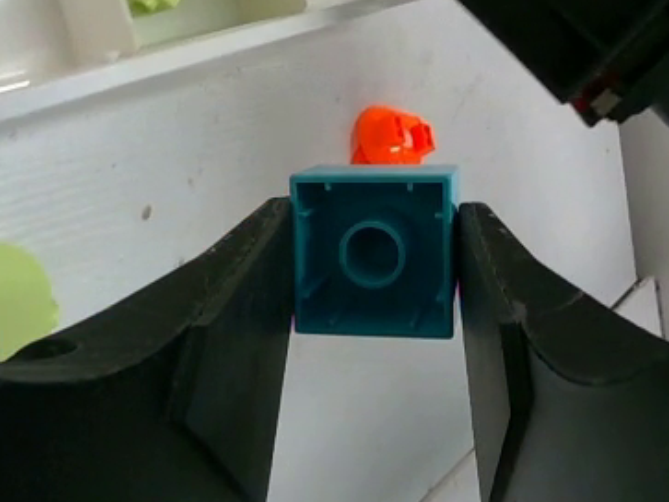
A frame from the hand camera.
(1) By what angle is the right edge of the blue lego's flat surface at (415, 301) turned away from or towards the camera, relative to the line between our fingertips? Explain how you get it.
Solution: Normal (right, down, forward): [-0.18, 0.10, -0.98]
Line between the fingertips: [0.99, 0.00, -0.12]
Result: 4° towards the camera.
